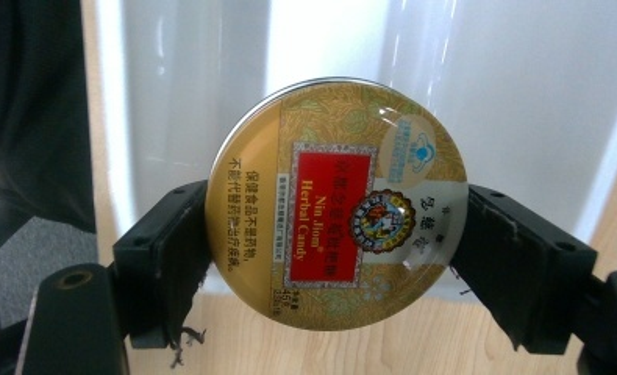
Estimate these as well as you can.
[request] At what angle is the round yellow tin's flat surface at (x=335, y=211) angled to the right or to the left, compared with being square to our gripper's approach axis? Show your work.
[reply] Normal (right, down, forward): (0.08, 0.29, -0.95)
Fingers: (-0.04, -0.30, 0.95)
Result: 2° right
